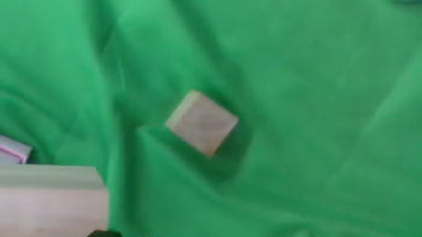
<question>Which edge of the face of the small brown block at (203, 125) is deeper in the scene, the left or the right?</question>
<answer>right</answer>
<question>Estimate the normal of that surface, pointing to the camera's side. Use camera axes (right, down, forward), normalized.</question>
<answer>[0.15, 0.11, -0.98]</answer>
